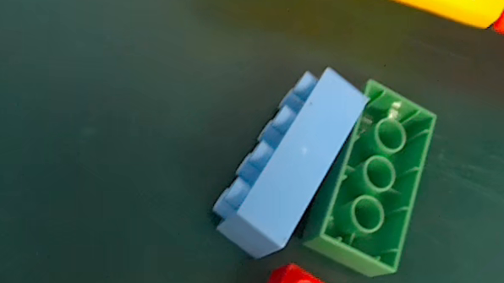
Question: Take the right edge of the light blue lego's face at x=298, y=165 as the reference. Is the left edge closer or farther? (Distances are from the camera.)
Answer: closer

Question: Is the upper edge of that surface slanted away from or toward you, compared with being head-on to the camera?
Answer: away

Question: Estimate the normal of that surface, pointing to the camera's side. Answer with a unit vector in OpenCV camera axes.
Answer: x=0.25, y=-0.24, z=-0.94

